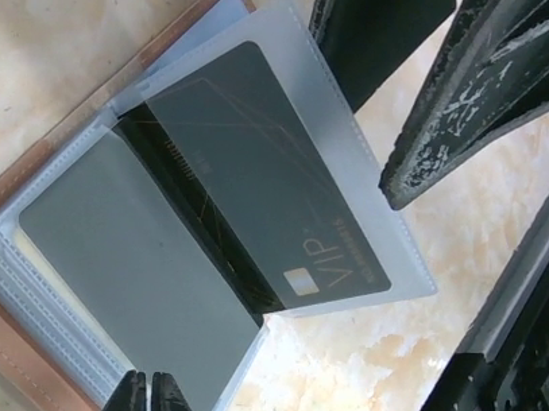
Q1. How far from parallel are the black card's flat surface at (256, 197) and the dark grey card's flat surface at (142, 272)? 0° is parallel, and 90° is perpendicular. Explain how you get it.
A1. Normal (right, down, forward): x=-0.24, y=0.53, z=-0.81
Other normal: x=0.76, y=-0.19, z=-0.62
Result: 77°

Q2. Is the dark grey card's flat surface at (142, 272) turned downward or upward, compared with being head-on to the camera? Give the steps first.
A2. Normal (right, down, forward): x=0.76, y=-0.19, z=-0.62
Result: upward

